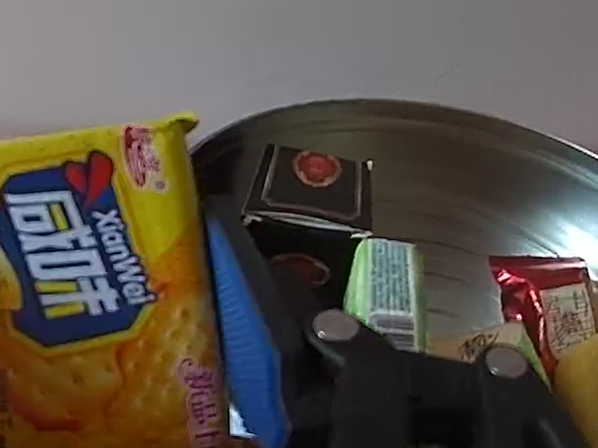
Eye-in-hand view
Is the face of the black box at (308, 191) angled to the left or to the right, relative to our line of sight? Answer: Right
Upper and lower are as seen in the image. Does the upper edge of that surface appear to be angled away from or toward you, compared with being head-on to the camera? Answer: Away
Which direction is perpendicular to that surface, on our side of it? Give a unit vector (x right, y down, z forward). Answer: (0.16, -0.74, -0.65)
